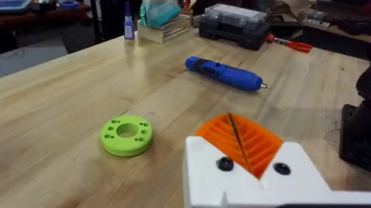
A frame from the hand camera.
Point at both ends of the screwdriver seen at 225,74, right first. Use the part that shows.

268,88 and 185,60

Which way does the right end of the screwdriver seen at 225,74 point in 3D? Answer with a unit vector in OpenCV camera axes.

[0.84, 0.36, -0.41]

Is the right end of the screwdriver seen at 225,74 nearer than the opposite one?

Yes

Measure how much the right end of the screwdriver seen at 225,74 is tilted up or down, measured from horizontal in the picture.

Down by 18°

